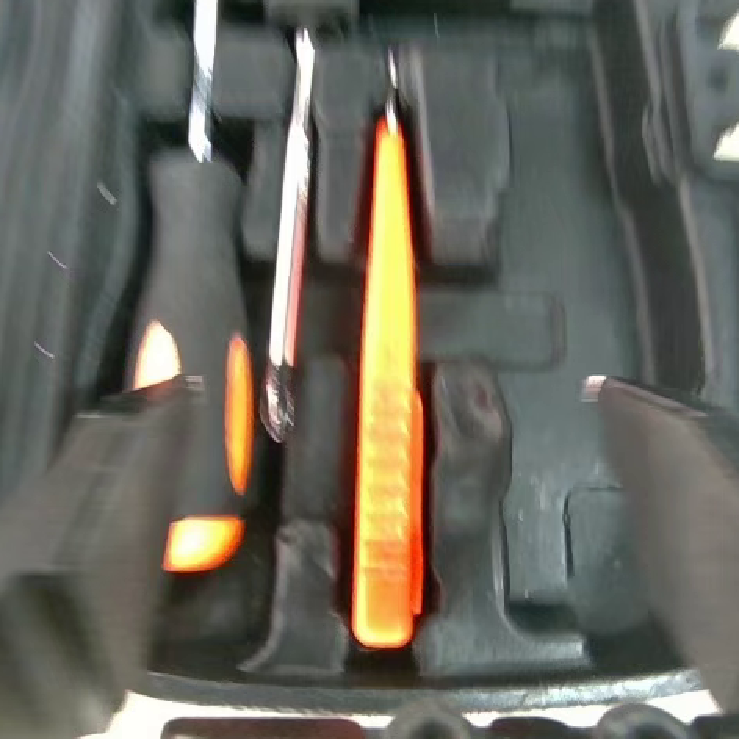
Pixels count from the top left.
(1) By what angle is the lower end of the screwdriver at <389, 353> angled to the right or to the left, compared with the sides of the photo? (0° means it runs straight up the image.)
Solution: 0 degrees.
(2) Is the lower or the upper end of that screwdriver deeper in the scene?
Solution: The upper end.
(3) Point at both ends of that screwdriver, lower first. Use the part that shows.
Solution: <388, 648> and <389, 54>
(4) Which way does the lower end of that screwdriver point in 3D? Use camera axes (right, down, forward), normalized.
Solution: x=-0.01, y=0.95, z=-0.30
